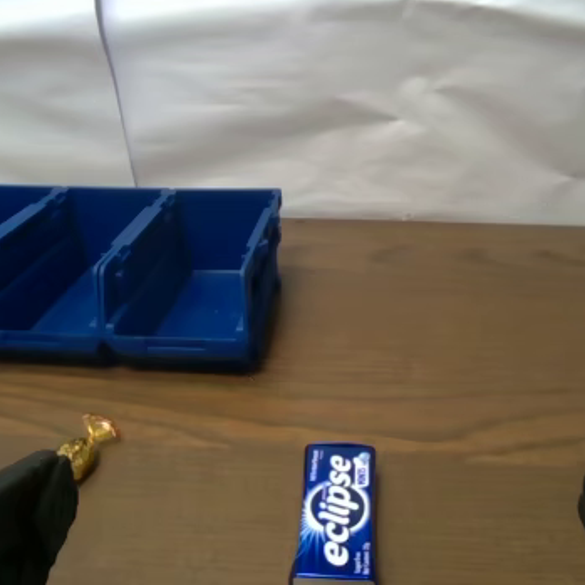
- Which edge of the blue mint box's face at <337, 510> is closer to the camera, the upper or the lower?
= Lower.
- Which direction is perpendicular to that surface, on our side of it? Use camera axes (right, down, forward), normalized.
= [-0.03, -0.86, -0.52]
